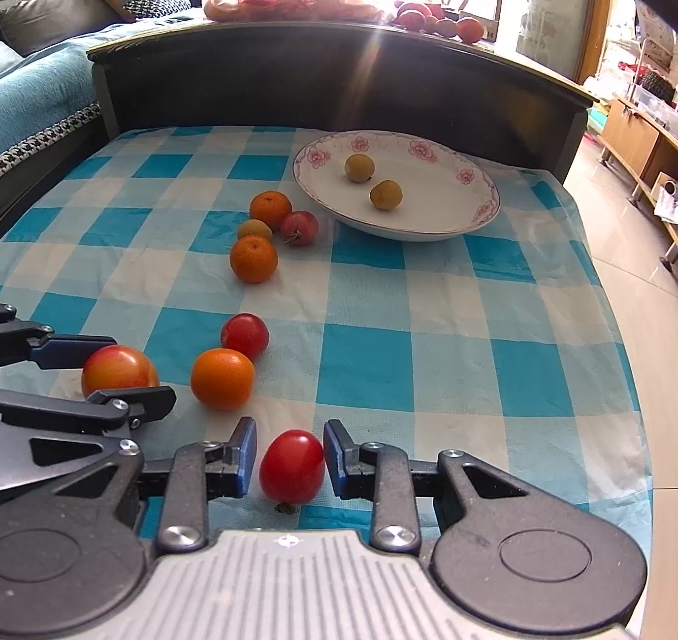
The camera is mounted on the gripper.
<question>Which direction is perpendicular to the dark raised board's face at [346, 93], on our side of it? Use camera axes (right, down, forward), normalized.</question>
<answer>(-0.17, 0.79, -0.59)</answer>
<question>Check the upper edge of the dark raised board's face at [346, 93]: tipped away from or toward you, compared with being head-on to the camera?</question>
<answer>Toward.</answer>
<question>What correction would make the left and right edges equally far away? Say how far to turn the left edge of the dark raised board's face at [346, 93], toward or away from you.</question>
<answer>Turn it 7° toward me.</answer>
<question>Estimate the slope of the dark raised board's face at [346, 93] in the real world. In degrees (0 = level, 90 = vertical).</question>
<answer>89°.</answer>
